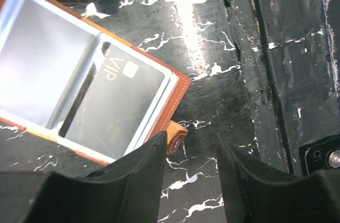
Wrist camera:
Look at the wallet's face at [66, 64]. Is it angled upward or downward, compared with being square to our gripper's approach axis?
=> Up.
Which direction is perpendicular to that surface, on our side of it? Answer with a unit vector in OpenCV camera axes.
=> [-0.06, 0.16, -0.99]
